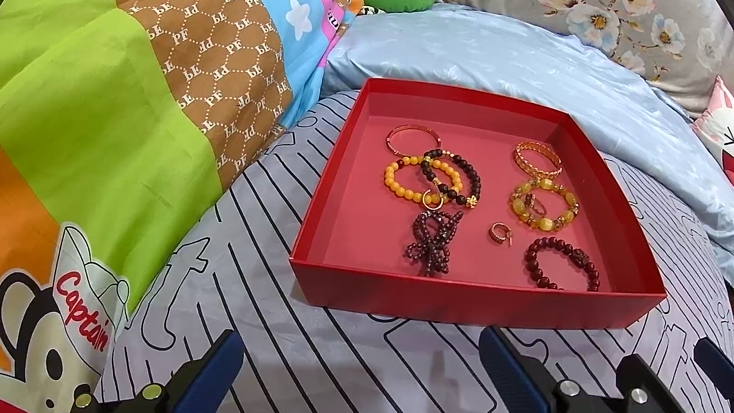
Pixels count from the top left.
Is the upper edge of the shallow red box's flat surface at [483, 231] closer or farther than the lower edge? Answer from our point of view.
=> Farther.
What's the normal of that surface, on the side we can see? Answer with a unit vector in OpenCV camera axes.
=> (-0.02, -0.70, -0.72)
